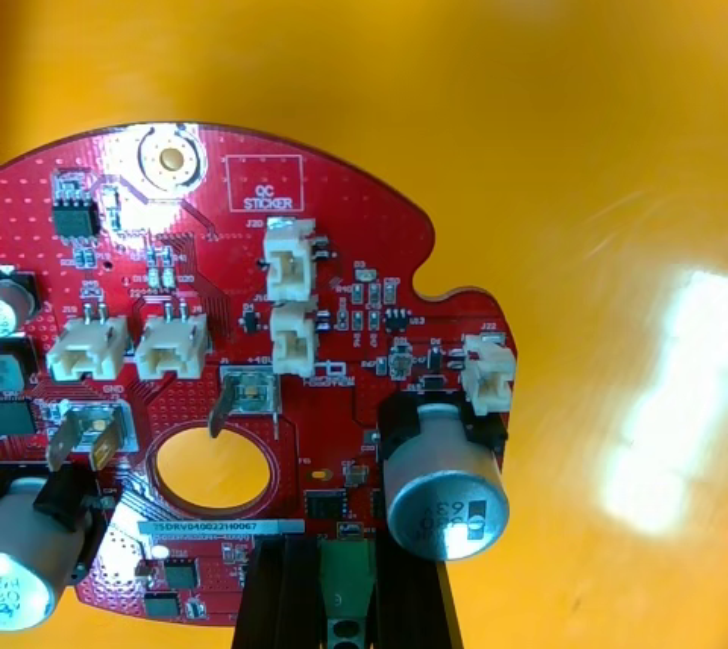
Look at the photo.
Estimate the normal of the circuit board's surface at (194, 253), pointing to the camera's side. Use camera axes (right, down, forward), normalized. [0.05, 0.43, -0.90]
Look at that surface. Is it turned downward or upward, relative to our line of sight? Downward.
